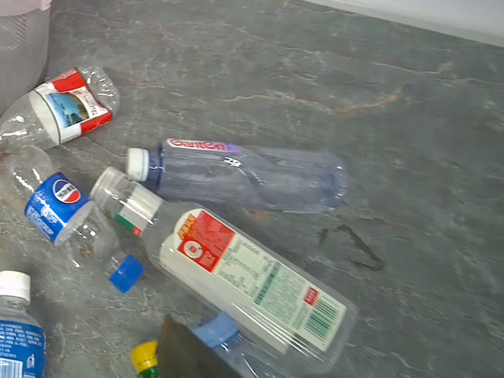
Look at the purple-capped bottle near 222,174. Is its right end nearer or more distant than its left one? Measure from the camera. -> More distant
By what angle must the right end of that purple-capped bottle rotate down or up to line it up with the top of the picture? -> Turn it 5 degrees up
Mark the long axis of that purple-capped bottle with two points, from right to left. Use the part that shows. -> 346,184 and 126,166
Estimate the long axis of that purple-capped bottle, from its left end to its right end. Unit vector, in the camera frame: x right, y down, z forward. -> [0.93, 0.06, 0.37]
